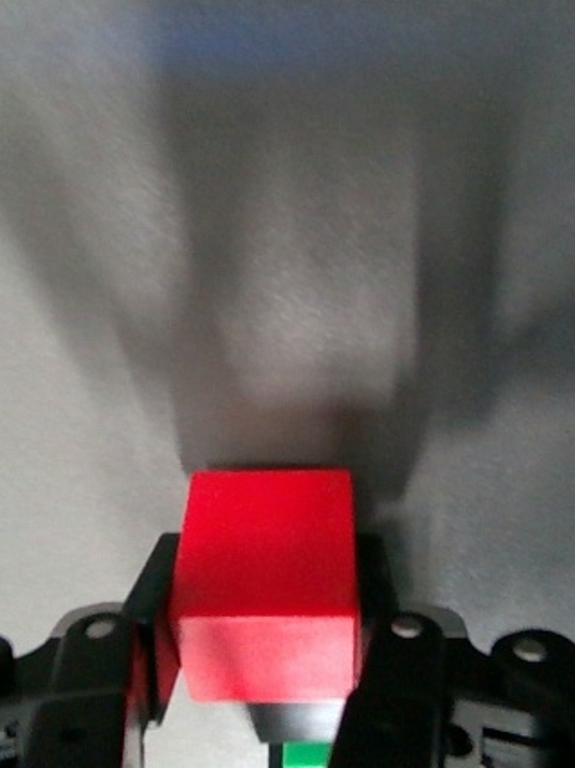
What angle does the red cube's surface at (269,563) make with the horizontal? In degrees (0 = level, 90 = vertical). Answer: 88 degrees
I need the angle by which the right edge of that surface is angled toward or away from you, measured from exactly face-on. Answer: Toward by 3 degrees
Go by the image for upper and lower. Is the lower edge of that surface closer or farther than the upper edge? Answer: Closer
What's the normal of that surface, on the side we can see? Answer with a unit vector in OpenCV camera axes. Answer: x=-0.02, y=-0.72, z=-0.69
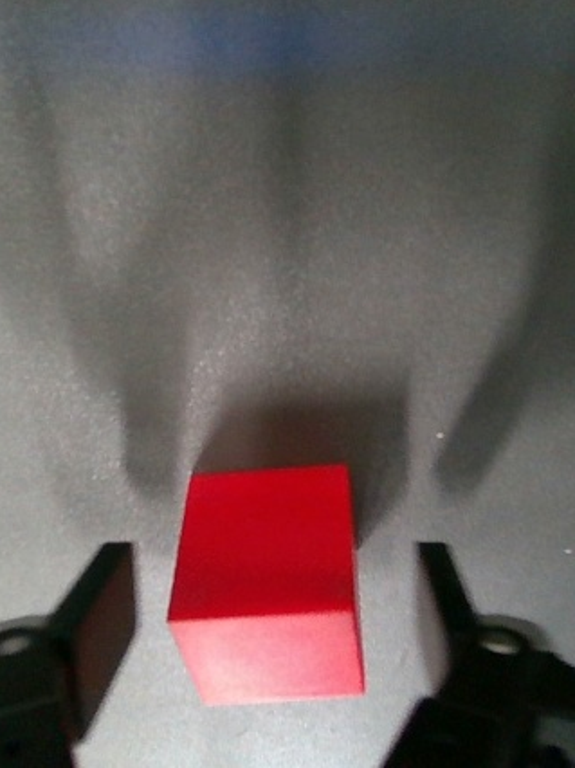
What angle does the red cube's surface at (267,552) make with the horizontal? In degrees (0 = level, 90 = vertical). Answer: 90 degrees
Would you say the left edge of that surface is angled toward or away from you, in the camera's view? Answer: Away
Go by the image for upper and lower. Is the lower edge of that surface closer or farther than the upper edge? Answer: Closer
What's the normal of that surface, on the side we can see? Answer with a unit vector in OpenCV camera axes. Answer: x=-0.13, y=-0.75, z=-0.65
